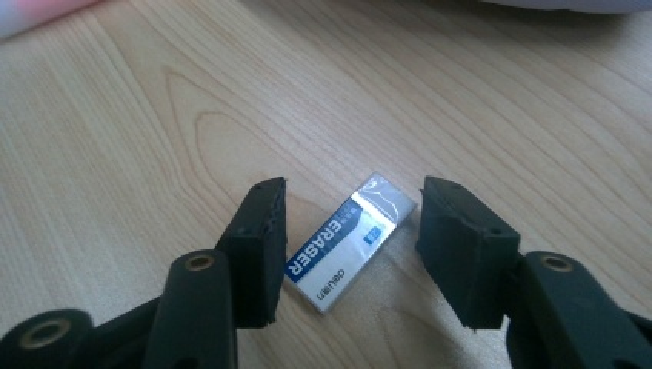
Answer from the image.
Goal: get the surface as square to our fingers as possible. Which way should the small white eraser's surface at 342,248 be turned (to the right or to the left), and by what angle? Turn it right by 4°
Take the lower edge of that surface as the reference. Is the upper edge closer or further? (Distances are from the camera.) Further
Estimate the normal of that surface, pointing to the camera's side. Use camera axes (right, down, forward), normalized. [-0.04, -0.41, -0.91]
